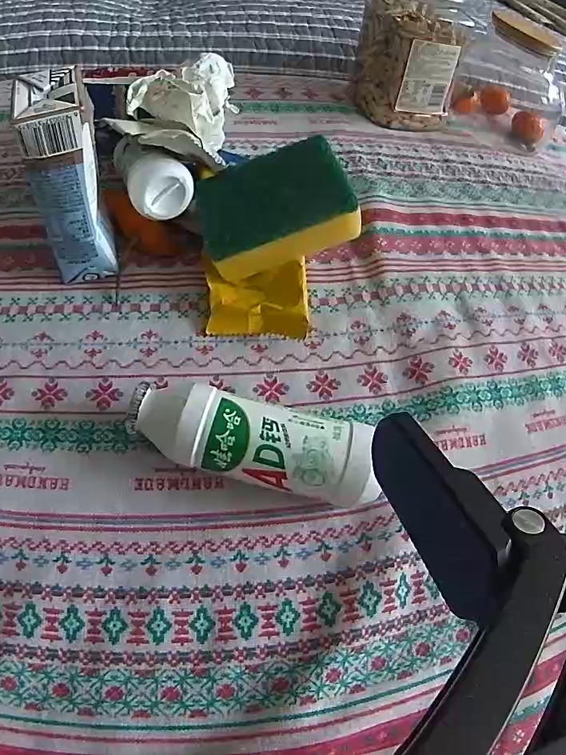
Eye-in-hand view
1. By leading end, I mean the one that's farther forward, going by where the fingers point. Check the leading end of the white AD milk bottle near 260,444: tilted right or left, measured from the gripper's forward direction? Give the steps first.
Ends: left 130,404; right 391,477
Axis, right to left (right, down, forward): [-0.96, -0.27, -0.02]
Fingers: [-0.22, -0.45, 0.87]
Result: left
